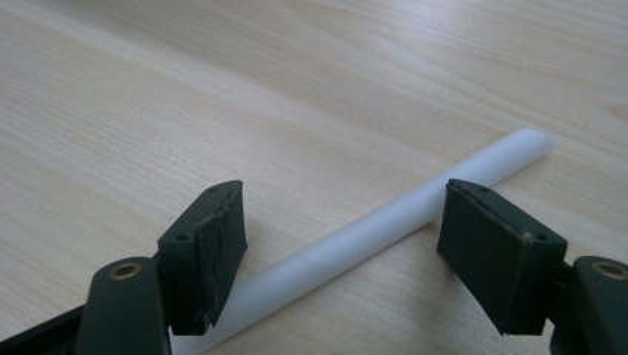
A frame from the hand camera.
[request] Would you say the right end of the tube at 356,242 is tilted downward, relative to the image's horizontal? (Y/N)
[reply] N
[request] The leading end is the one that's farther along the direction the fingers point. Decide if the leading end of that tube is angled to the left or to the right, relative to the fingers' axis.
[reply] right
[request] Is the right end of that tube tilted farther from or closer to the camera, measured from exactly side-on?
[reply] farther
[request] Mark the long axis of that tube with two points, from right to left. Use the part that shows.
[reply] 544,132 and 172,349
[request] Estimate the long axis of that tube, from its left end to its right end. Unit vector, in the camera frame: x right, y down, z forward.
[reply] [0.87, -0.45, 0.22]
